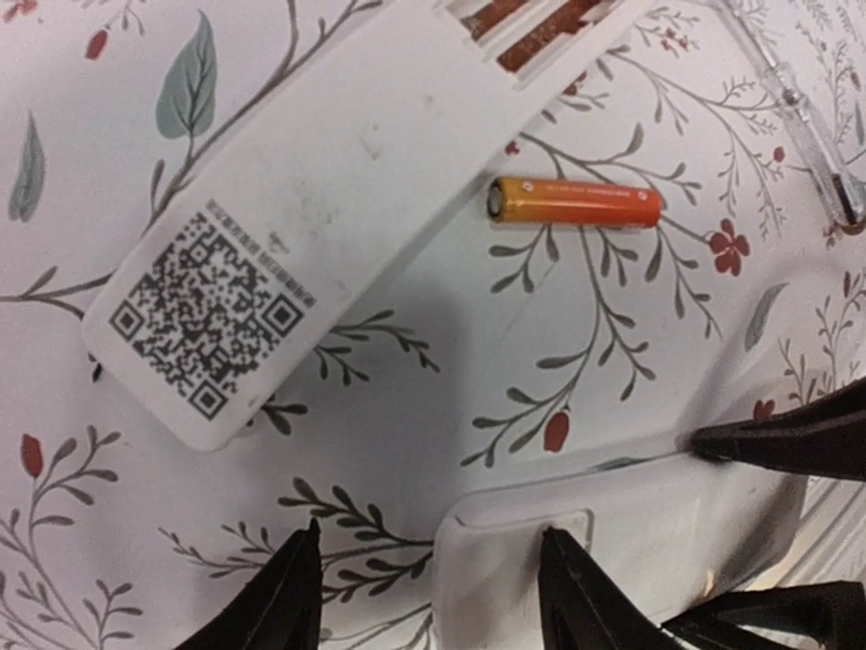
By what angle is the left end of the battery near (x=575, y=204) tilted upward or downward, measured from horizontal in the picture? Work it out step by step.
Ends: left (x=487, y=199); right (x=662, y=211)
Result: upward by 4 deg
